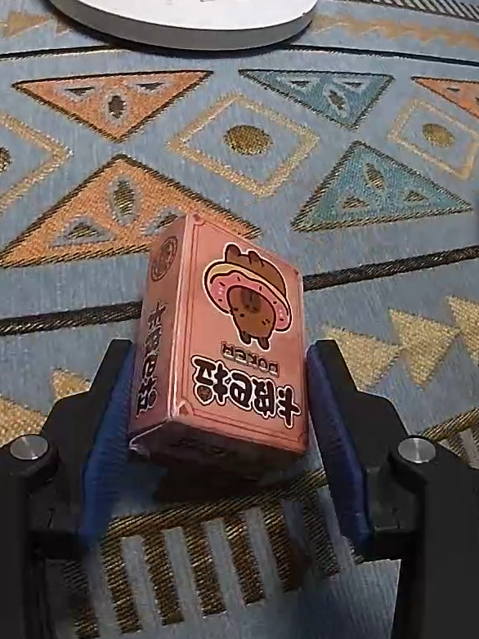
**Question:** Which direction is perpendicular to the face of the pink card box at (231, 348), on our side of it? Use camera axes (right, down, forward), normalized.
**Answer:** x=0.59, y=-0.43, z=-0.69

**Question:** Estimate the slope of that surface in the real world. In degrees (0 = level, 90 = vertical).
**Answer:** 24 degrees

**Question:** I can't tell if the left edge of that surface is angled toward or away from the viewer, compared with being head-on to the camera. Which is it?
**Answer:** Toward the viewer

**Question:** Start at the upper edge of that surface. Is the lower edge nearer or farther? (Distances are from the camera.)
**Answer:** Nearer

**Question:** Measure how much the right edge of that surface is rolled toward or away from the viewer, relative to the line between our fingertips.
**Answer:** 33 degrees away from the viewer

